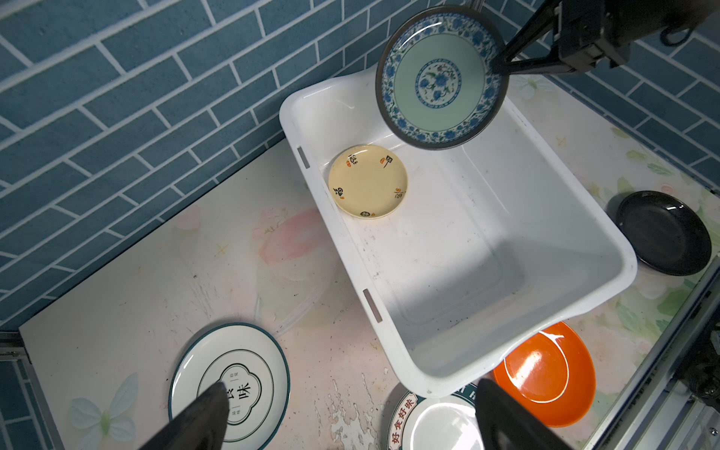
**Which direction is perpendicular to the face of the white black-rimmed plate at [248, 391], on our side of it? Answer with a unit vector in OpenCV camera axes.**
[0.01, -0.38, -0.92]

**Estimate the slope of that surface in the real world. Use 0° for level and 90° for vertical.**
1°

